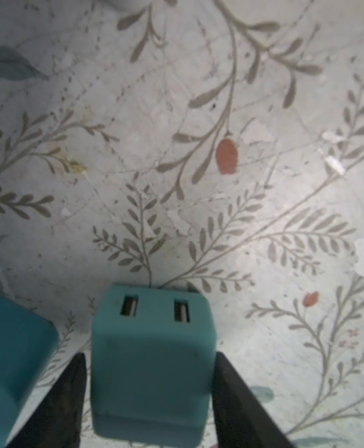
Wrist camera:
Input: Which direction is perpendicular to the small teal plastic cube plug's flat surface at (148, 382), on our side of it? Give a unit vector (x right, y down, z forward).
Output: (0.08, 0.19, -0.98)
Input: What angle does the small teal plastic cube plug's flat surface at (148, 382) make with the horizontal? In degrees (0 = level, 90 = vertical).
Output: 8°
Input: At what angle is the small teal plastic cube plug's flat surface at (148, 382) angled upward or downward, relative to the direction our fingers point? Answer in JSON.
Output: {"direction": "up", "degrees": 16}
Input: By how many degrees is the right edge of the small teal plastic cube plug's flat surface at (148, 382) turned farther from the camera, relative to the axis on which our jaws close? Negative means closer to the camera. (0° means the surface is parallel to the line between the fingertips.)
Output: -4
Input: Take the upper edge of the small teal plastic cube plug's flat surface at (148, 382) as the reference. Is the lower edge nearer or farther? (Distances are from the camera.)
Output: farther
